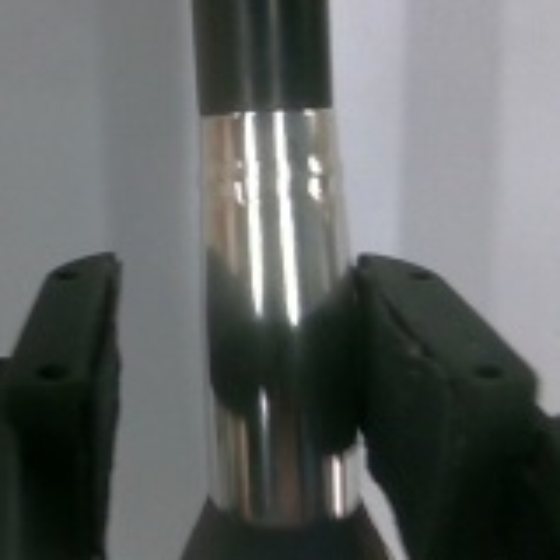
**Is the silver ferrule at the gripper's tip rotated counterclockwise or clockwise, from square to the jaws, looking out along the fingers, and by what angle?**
4° counterclockwise

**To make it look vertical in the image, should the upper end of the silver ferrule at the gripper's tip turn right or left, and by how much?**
Turn it 3° right

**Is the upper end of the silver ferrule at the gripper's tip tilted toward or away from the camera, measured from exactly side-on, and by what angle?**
7° toward the camera

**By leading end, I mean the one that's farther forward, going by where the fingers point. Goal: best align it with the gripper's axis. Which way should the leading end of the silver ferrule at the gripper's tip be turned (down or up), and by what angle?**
Turn it 75° down

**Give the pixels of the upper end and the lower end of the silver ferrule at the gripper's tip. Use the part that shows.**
x=265, y=111 and x=286, y=523

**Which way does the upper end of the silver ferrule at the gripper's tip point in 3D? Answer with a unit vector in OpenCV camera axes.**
[-0.05, -1.00, -0.07]

